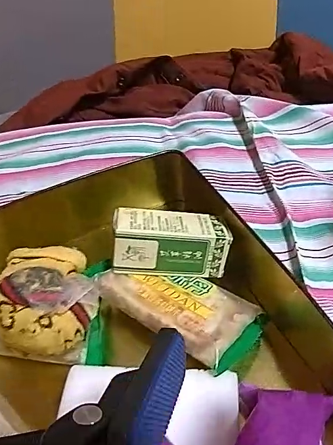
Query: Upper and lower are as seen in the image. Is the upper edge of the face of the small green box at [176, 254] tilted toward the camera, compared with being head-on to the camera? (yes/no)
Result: yes
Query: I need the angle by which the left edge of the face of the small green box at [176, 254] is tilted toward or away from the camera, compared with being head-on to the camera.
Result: toward by 6 degrees
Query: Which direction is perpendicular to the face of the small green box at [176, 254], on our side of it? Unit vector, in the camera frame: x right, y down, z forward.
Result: x=0.06, y=0.44, z=-0.89
